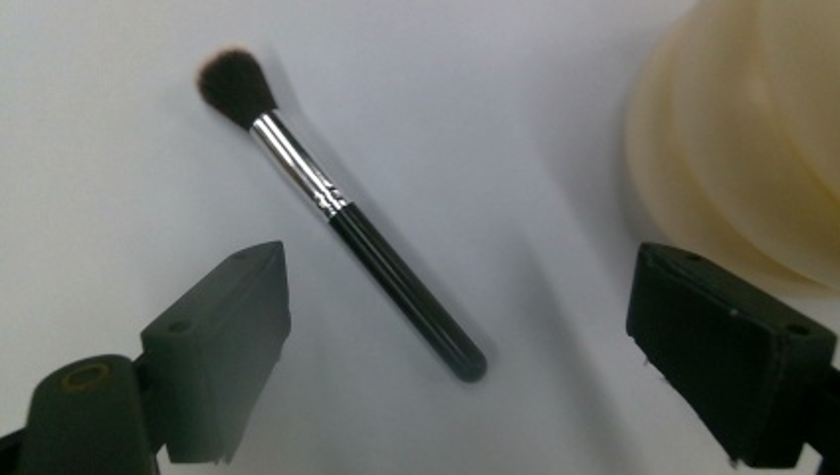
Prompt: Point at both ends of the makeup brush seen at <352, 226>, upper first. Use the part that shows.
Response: <210, 60> and <481, 376>

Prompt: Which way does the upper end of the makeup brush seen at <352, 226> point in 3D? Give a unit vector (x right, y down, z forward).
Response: (-0.65, -0.75, 0.13)

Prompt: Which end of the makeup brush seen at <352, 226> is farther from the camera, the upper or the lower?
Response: Upper

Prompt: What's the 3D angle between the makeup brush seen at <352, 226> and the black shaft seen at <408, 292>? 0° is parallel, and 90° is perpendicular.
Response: 1 degree

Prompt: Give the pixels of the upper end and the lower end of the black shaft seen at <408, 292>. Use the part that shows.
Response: <340, 210> and <480, 377>

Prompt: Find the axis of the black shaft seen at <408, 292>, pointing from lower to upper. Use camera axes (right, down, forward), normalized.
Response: (-0.65, -0.76, 0.11)

